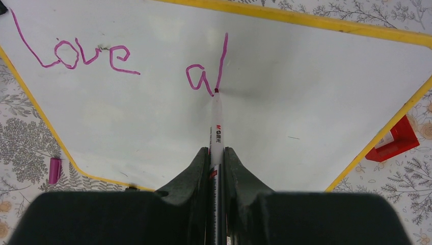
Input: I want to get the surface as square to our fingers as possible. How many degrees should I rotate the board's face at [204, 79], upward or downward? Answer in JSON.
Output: {"turn": "down", "degrees": 5}
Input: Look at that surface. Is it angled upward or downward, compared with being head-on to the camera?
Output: Down
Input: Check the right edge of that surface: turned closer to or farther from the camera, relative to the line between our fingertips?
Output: Closer
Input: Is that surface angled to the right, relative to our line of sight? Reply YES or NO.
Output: NO
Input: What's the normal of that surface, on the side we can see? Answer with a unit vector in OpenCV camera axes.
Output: (-0.17, 0.69, -0.71)
